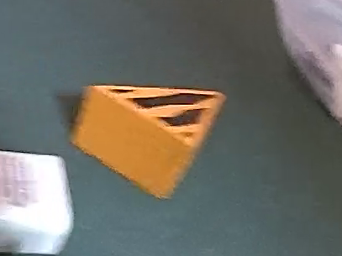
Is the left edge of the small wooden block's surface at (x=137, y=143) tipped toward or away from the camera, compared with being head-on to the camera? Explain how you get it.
Normal (right, down, forward): (-0.34, 0.48, -0.80)
Result: away from the camera

